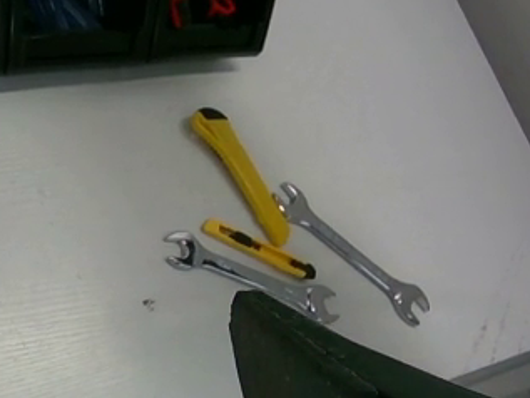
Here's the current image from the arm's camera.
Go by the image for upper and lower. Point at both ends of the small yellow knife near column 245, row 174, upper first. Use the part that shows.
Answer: column 203, row 107 and column 287, row 242
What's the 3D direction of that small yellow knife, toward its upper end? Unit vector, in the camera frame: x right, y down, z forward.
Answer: (-0.52, -0.85, -0.09)
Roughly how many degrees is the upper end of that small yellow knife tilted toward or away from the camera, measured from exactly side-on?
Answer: 3 deg toward the camera.
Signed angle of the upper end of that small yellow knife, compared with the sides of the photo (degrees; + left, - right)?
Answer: 32
